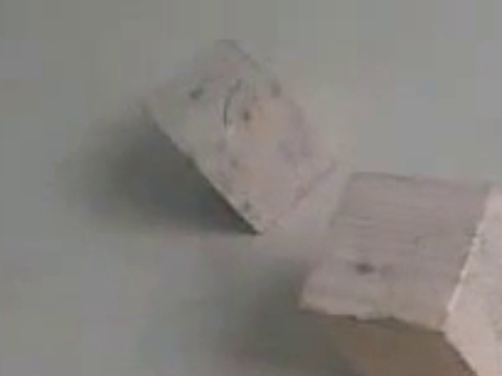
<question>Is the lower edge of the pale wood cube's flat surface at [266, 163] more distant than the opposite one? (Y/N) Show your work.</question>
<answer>Normal (right, down, forward): (0.44, 0.44, -0.78)
Result: Y</answer>
